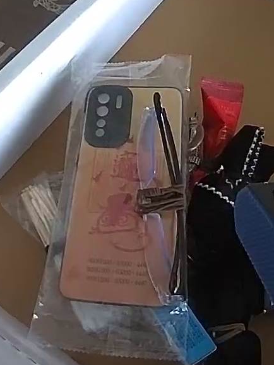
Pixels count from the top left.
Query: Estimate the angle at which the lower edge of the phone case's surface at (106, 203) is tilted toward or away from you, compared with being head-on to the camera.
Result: toward me by 15°
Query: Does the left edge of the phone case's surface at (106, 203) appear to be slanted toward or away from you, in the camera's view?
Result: away from me
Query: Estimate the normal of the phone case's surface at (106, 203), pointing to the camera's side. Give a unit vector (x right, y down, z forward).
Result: [-0.07, -0.31, -0.95]
